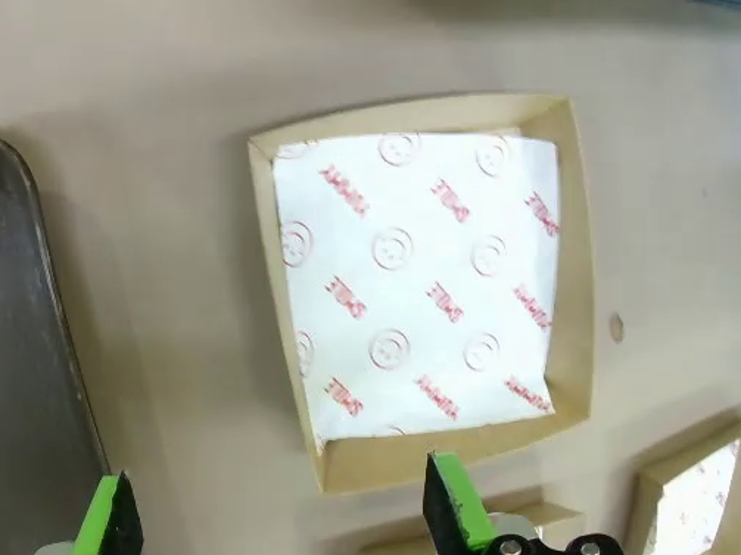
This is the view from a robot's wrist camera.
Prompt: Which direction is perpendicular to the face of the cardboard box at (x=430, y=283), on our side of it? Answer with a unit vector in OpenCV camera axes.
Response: [0.23, 0.18, -0.96]

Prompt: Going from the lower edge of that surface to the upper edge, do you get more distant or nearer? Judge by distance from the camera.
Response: Nearer

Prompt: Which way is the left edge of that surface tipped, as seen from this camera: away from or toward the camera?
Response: Toward the camera

